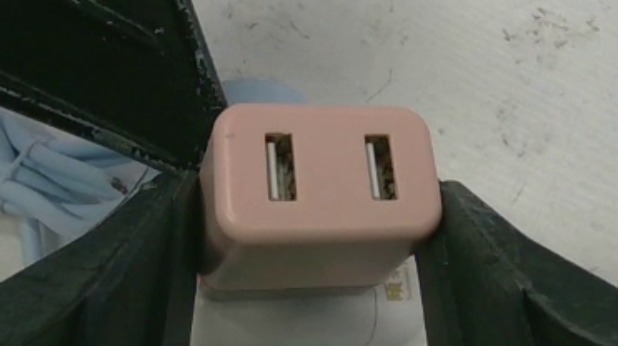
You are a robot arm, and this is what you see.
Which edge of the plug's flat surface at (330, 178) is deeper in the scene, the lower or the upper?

The upper edge

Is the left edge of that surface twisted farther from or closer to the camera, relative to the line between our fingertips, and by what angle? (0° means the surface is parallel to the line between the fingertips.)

Closer to the camera by 11°

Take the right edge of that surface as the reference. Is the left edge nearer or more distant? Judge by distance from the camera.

Nearer

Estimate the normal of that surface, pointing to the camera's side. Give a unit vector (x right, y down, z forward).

[0.17, -0.36, -0.92]

